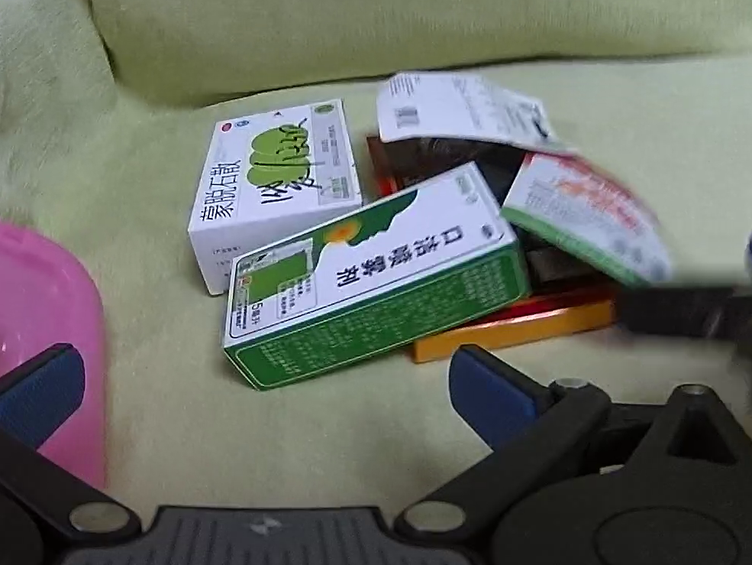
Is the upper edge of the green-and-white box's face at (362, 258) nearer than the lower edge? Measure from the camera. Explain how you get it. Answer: Normal (right, down, forward): (-0.35, -0.67, -0.65)
Result: No.
